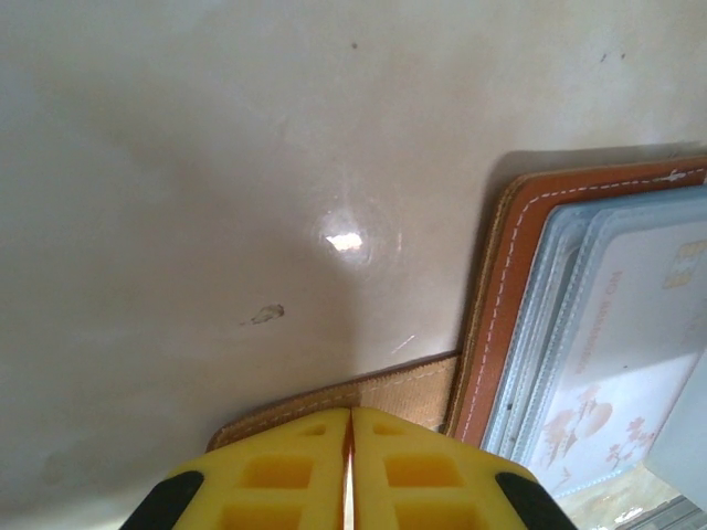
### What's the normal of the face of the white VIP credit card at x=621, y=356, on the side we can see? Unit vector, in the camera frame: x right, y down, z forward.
[0.37, 0.43, -0.82]

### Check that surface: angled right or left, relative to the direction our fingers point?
right

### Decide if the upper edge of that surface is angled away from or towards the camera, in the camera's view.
towards the camera

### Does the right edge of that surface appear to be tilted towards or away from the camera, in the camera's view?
away from the camera

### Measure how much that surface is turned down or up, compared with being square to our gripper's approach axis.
2 degrees down

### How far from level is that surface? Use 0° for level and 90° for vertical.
3 degrees

